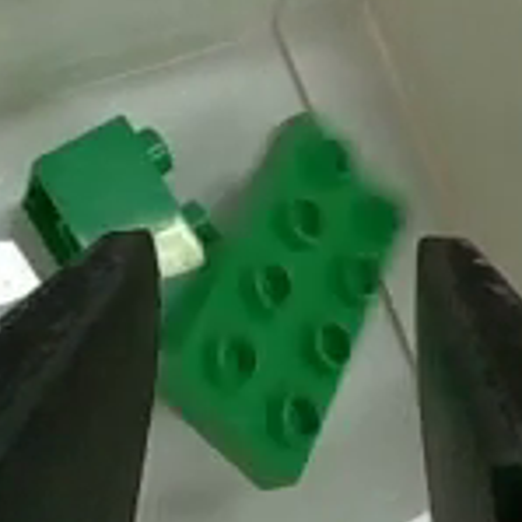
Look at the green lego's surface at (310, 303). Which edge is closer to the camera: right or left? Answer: the left edge
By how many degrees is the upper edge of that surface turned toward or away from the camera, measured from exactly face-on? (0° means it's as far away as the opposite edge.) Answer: 9° away from the camera
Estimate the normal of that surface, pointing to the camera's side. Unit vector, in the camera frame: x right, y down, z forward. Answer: x=0.49, y=-0.16, z=-0.86
